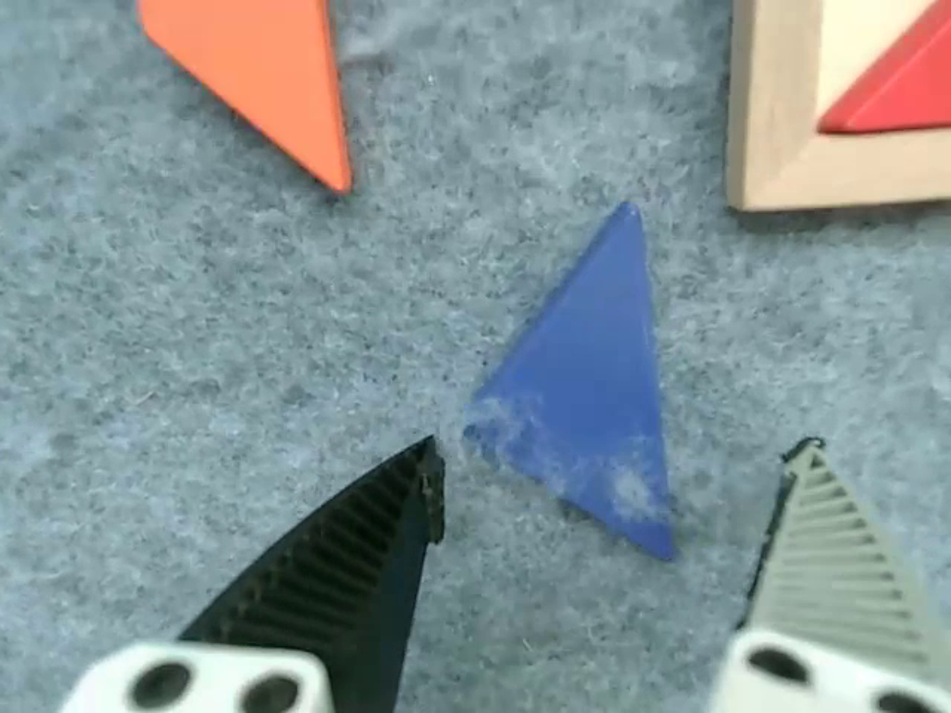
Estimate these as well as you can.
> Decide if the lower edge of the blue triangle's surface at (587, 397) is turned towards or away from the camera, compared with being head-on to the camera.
Away
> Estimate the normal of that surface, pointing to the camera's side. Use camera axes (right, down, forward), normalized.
x=-0.01, y=0.35, z=-0.94
